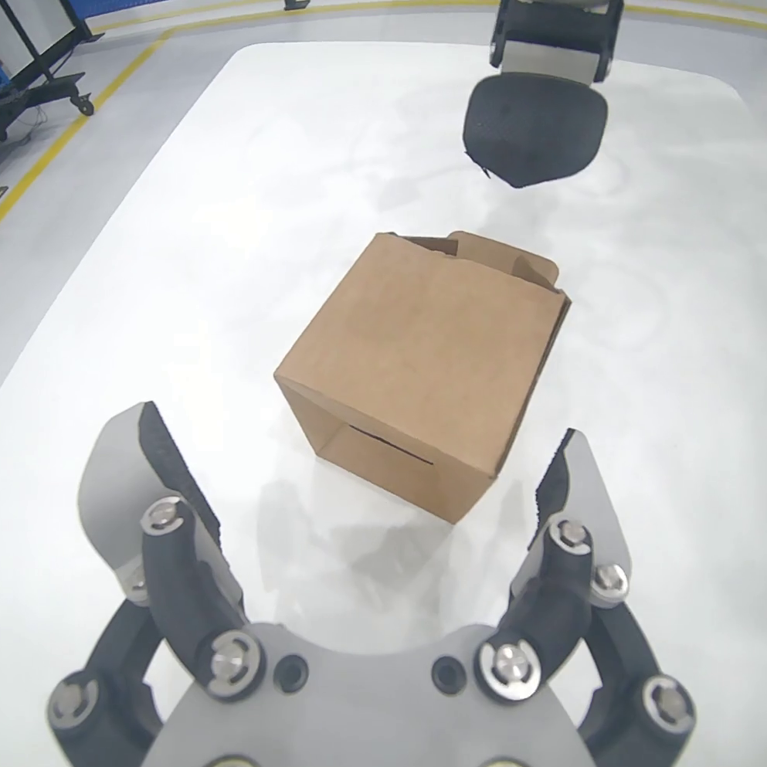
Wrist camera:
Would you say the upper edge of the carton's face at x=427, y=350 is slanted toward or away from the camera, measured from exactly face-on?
away from the camera
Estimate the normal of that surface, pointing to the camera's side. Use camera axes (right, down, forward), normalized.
x=-0.04, y=-0.49, z=-0.87
